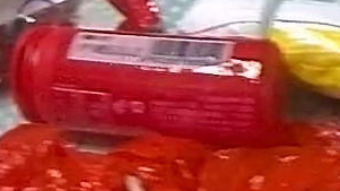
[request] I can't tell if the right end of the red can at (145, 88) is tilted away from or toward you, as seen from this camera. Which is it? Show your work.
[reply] Ends: right (284, 96); left (9, 74)
Axis, left to right (right, down, forward): x=0.93, y=0.03, z=-0.37
Result: Toward
